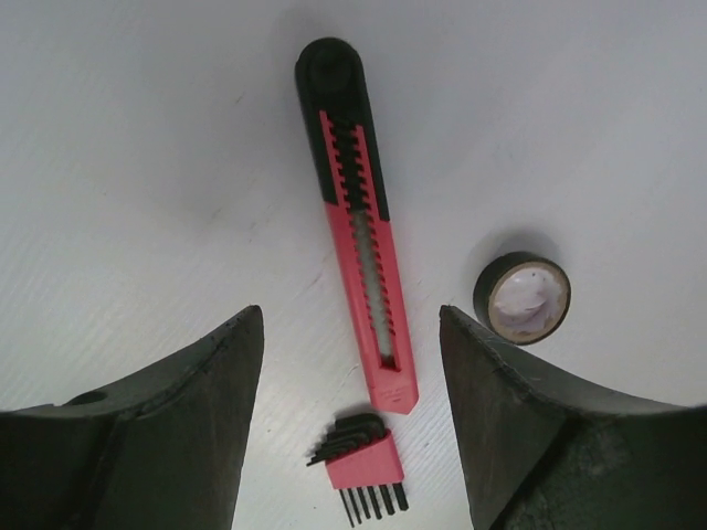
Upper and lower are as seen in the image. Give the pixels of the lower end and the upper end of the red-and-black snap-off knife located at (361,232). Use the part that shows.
(397,415) and (322,38)
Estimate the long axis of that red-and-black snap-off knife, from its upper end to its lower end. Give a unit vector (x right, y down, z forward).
(0.19, 0.92, 0.33)
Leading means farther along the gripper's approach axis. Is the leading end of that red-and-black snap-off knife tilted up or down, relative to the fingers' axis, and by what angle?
up by 60 deg
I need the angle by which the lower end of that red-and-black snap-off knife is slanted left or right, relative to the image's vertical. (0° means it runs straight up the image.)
right by 11 deg
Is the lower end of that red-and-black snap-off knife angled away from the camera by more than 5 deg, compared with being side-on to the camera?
yep
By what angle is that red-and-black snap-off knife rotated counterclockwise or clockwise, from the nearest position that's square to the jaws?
counterclockwise by 12 deg
